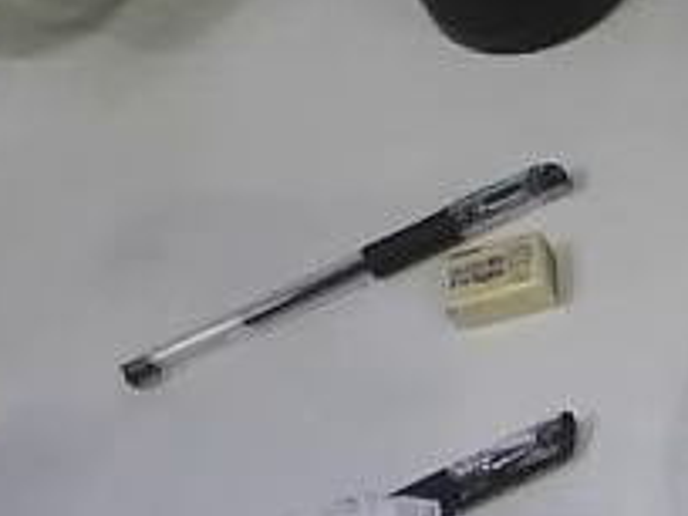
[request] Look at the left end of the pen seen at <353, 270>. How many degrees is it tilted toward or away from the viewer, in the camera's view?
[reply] away from the viewer by 16°
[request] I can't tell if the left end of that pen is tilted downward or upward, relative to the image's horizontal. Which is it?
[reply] downward
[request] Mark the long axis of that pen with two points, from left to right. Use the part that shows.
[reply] <123, 375> and <569, 172>
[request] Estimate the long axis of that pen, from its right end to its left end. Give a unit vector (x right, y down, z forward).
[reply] (-0.85, 0.44, 0.28)
